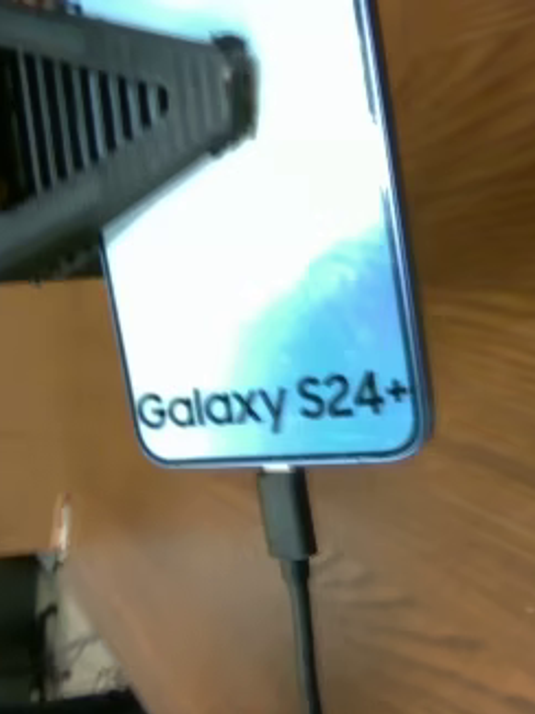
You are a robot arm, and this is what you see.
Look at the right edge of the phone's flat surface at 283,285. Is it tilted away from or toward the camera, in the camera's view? toward the camera
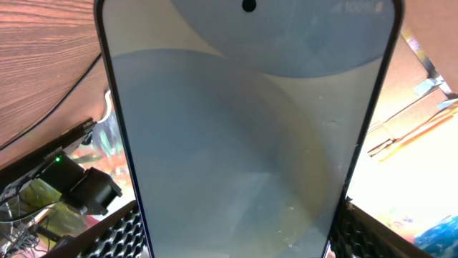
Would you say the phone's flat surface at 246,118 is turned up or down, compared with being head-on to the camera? down
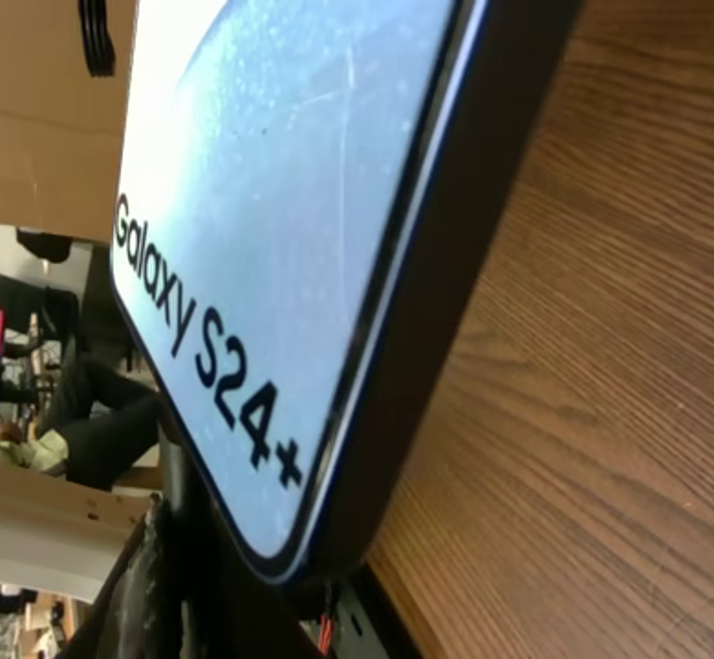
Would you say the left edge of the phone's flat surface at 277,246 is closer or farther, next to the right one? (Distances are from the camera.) farther
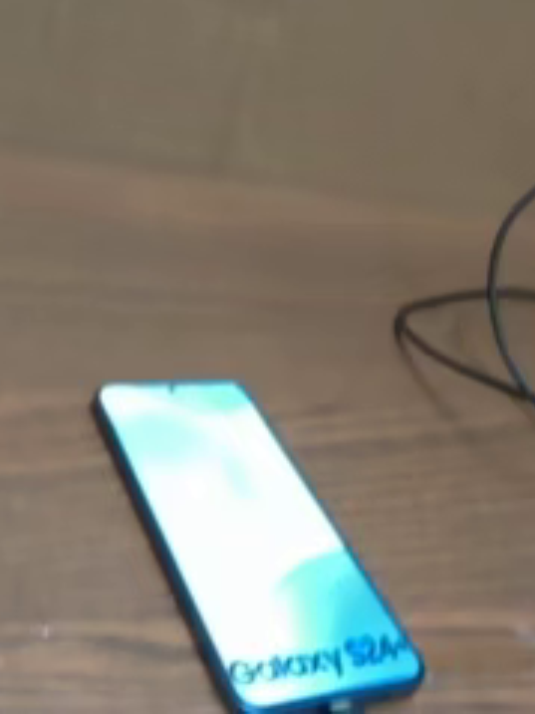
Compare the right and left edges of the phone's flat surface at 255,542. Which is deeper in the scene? the right edge
